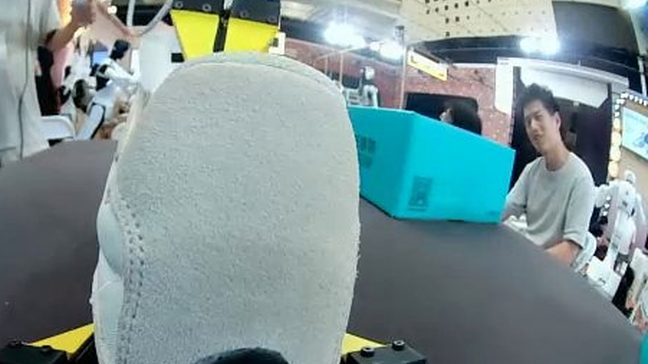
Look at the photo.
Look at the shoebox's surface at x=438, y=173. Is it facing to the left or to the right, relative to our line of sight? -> right
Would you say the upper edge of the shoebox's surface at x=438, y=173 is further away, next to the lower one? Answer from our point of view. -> no
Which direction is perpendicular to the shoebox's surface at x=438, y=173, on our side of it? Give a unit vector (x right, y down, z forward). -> x=0.40, y=0.27, z=-0.88
